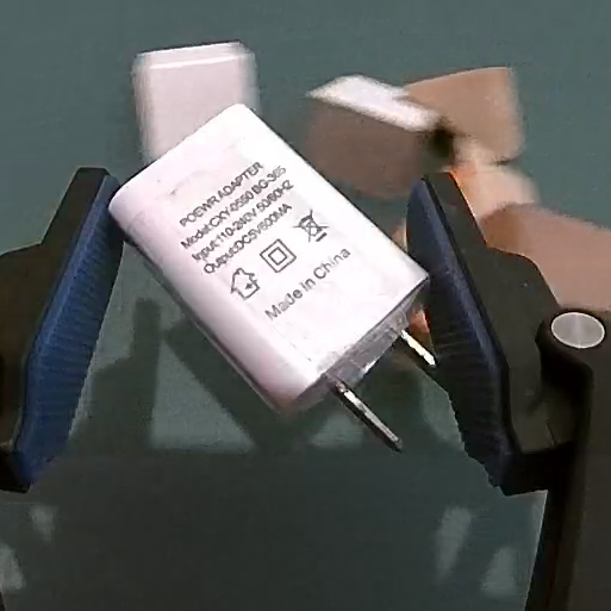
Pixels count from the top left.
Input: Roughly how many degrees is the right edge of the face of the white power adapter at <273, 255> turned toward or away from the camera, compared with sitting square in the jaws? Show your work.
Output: Normal (right, down, forward): [0.06, -0.32, -0.95]
Line between the fingertips: [1.00, -0.01, 0.08]
Result: 1° toward.
